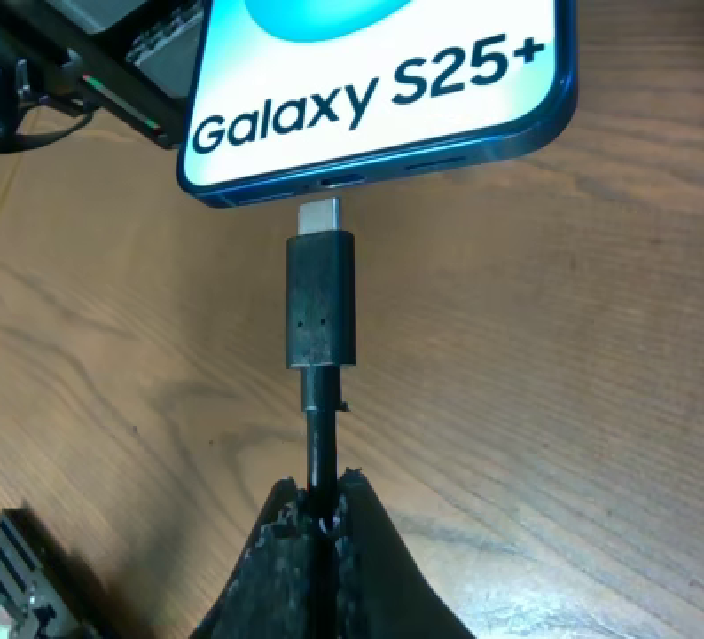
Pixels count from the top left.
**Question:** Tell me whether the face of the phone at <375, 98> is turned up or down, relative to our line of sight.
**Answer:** Up.

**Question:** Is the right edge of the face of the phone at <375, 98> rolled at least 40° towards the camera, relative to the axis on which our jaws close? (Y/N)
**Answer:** N

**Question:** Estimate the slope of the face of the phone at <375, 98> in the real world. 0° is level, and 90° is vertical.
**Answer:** 11°.

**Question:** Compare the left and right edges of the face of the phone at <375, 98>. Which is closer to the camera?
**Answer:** The right edge.

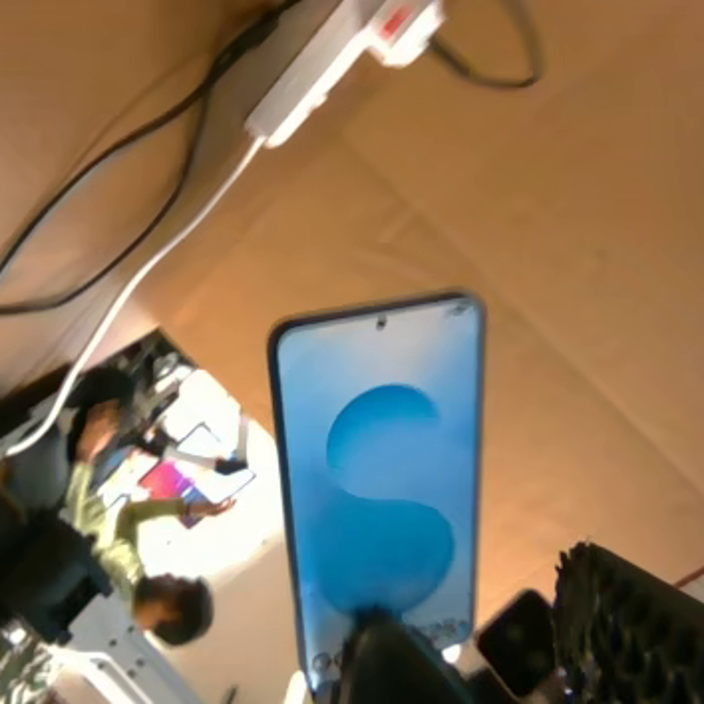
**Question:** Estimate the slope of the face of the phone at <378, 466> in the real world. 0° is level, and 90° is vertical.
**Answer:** 72°.

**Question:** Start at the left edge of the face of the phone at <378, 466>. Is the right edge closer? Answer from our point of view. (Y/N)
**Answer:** N

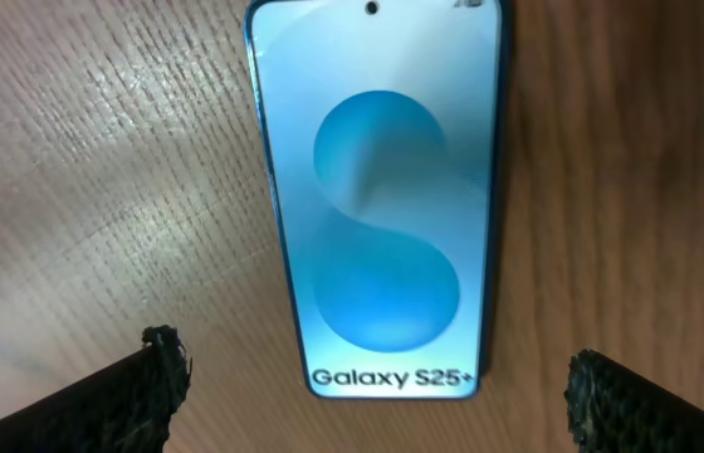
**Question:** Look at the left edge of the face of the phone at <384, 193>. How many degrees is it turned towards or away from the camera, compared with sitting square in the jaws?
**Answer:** 1° away from the camera.

